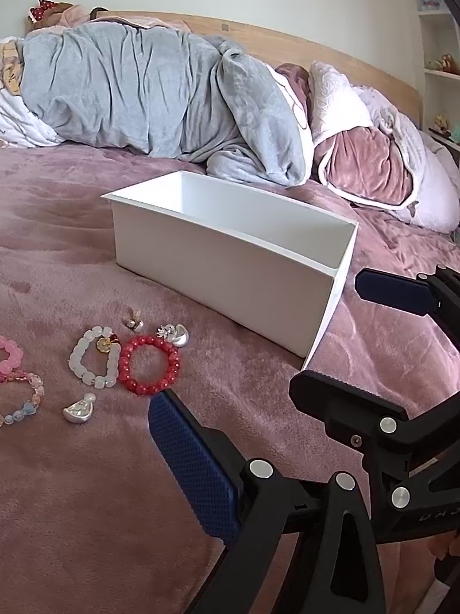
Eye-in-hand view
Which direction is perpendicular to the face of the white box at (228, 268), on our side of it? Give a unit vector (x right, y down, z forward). [-0.51, 0.50, -0.70]
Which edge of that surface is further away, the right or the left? the left edge
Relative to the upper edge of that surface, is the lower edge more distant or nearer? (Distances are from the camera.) more distant
